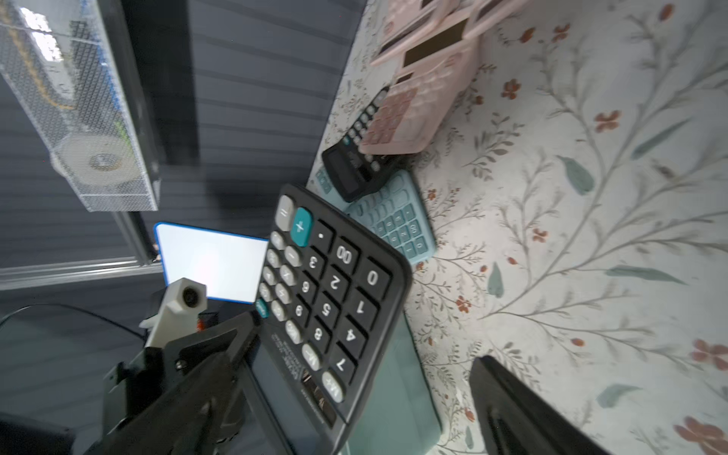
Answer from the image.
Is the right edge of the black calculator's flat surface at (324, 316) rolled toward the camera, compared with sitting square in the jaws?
yes

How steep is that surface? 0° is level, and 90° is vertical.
21 degrees

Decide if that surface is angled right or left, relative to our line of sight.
left

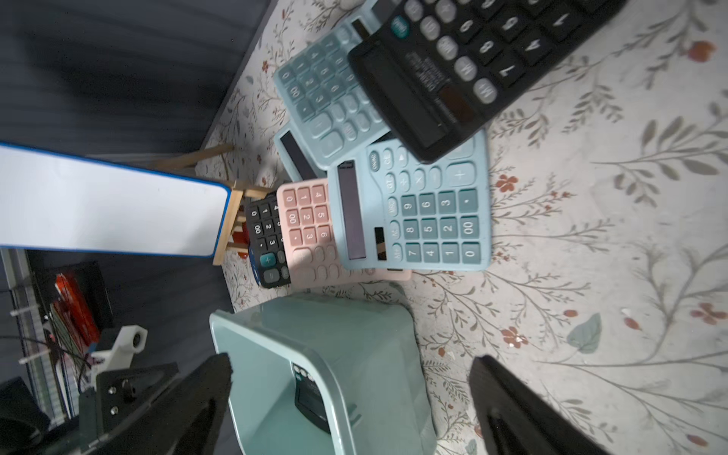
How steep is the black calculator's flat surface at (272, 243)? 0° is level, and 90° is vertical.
39 degrees

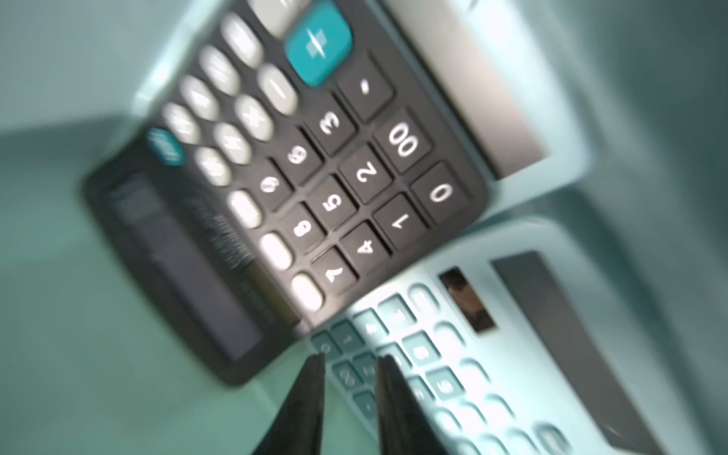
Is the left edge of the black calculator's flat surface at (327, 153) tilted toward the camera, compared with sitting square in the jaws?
no

